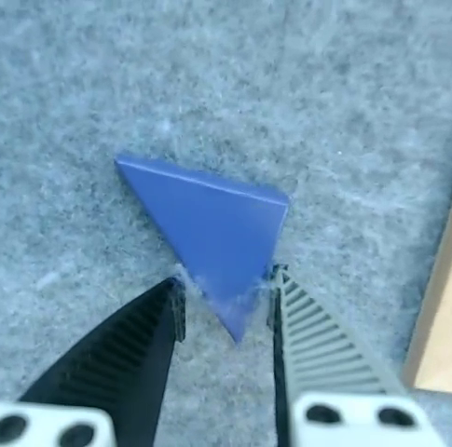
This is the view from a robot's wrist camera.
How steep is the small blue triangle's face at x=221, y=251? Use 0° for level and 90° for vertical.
4 degrees.
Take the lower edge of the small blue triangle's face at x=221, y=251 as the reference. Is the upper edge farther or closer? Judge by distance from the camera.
Closer.
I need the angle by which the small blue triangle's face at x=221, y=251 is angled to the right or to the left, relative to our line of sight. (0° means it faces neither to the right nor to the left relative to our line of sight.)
0 degrees.
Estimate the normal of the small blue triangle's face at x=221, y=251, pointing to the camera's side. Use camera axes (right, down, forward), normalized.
x=0.01, y=0.40, z=-0.92
